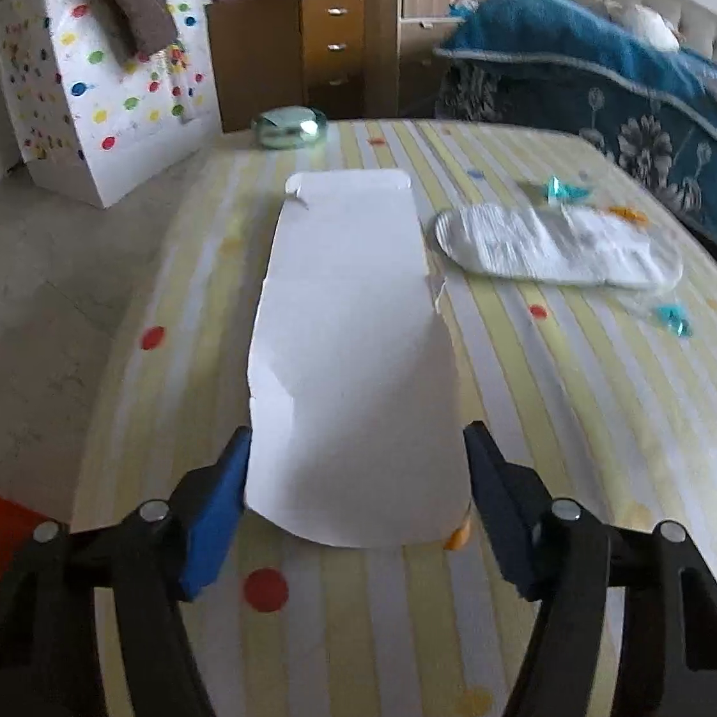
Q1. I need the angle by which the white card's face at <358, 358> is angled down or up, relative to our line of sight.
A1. Up by 37°.

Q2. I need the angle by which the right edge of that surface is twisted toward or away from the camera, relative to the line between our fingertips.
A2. Toward by 4°.

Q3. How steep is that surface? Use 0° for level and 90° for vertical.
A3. 3°.

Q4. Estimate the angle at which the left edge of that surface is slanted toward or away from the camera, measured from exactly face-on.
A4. Away by 4°.

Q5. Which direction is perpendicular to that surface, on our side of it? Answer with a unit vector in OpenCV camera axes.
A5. x=-0.05, y=-0.60, z=-0.80

